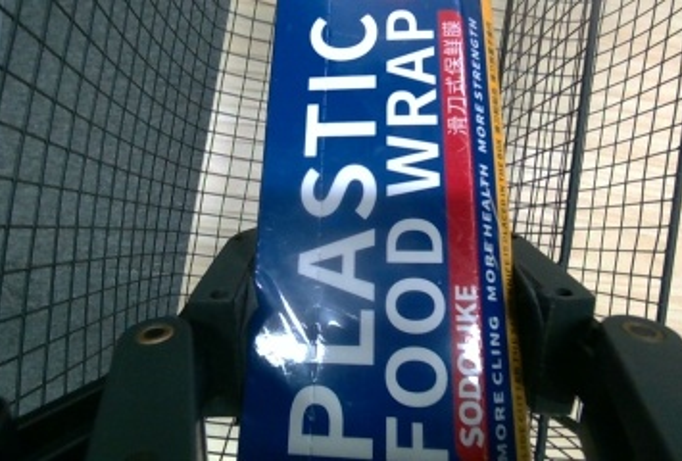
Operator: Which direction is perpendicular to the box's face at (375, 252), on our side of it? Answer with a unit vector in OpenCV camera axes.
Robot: x=-0.07, y=-0.26, z=-0.96
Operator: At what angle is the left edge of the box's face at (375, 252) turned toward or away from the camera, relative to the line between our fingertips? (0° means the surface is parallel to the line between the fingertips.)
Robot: 5° away.
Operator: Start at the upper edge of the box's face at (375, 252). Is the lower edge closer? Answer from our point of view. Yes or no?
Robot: Yes.
